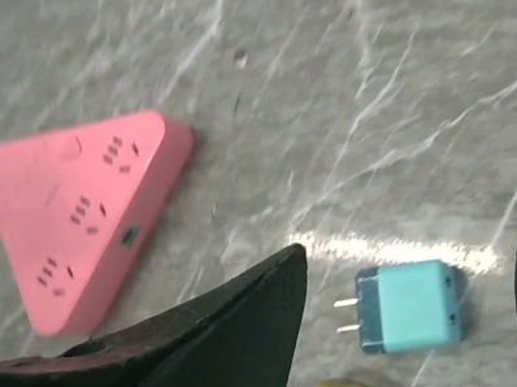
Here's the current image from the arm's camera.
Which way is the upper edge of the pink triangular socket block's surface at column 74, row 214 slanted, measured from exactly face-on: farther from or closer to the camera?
Farther.
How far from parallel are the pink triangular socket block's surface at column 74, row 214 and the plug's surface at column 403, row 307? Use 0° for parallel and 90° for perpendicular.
8°.
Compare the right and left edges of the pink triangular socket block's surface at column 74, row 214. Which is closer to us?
Right.
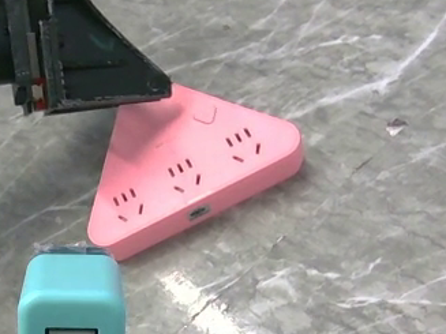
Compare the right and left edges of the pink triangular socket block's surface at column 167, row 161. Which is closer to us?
Right.
